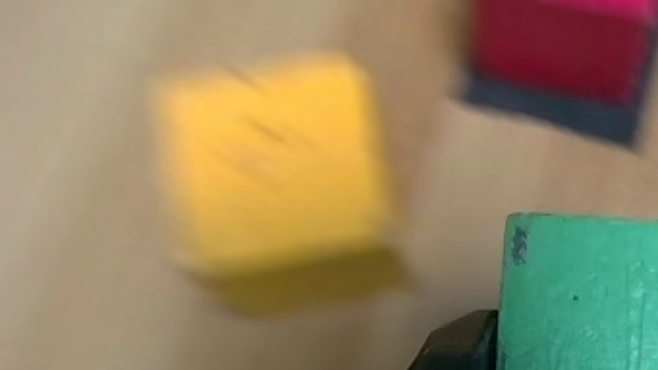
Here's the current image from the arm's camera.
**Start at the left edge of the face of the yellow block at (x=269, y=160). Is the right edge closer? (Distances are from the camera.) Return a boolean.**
true

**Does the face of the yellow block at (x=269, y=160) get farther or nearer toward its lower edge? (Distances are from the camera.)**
nearer

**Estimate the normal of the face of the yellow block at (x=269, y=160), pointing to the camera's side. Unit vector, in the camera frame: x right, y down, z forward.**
(-0.21, -0.38, -0.90)

